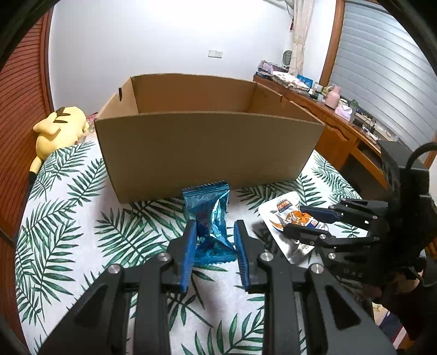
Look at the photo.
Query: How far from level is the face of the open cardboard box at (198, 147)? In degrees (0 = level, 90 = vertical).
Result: 87°
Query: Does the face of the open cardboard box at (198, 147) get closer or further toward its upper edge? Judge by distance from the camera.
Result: Closer
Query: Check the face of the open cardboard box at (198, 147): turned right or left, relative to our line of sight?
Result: Right
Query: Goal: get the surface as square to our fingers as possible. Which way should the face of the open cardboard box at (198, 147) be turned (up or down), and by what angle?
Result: Turn it 34° up
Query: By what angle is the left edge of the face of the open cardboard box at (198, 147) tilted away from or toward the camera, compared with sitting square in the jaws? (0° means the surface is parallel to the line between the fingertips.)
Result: 18° toward the camera
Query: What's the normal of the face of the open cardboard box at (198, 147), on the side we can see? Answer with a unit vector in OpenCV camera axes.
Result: x=0.31, y=0.71, z=-0.63
